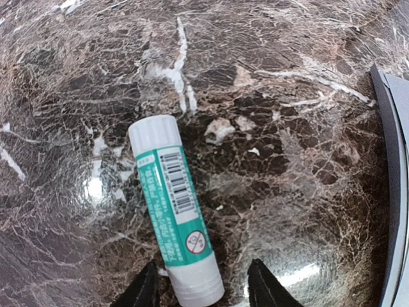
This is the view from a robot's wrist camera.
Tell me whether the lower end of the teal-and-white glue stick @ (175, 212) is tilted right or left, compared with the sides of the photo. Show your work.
Ends: lower (207, 305); upper (149, 116)
Result: right

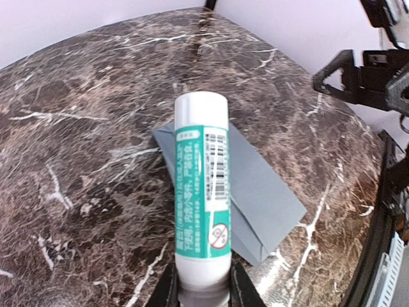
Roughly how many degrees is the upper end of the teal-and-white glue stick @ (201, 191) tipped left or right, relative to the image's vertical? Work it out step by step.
Ends: upper (199, 91); lower (204, 292)
Result: 2 deg left

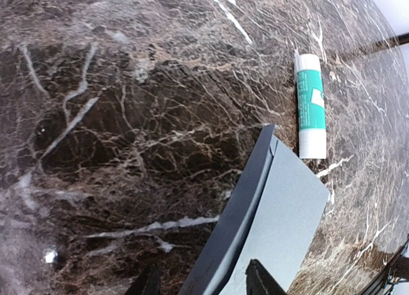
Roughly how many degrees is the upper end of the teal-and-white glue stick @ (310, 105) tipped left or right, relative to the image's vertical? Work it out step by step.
Ends: upper (304, 52); lower (313, 158)
Result: 5 deg left

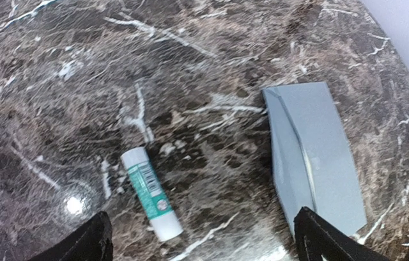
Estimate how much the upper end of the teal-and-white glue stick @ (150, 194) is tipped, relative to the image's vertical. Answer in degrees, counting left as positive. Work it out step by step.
Ends: upper (130, 149); lower (172, 237)
Result: 25

